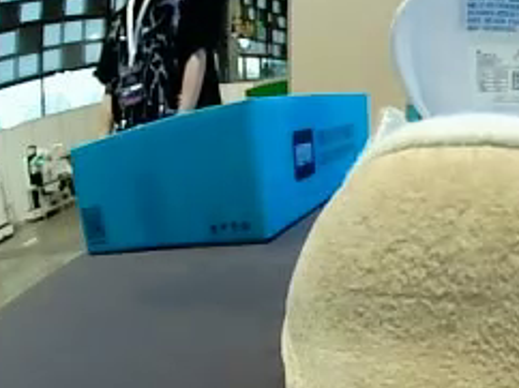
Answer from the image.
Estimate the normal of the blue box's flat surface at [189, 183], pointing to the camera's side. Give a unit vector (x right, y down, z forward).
[-0.48, 0.25, -0.84]
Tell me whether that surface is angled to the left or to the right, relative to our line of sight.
Left
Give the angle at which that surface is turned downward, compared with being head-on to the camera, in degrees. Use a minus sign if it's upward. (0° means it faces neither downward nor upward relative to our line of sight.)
17
